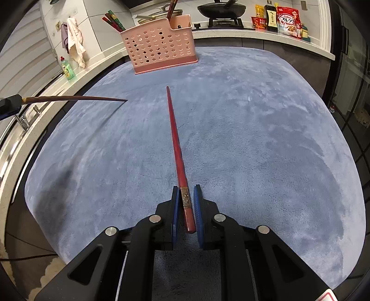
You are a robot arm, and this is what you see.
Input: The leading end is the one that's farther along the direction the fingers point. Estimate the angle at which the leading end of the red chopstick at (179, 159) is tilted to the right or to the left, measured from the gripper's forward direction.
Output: left by 12 degrees
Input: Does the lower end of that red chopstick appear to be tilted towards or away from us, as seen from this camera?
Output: towards
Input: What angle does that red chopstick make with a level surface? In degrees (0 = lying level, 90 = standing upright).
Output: 1 degree
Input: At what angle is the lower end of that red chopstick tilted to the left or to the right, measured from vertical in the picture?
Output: right by 10 degrees
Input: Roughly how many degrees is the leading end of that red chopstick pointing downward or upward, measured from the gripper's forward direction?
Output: up by 37 degrees
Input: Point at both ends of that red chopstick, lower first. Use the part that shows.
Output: (192, 233) and (167, 86)
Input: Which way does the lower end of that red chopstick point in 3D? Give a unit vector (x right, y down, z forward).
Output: x=0.16, y=0.75, z=-0.64
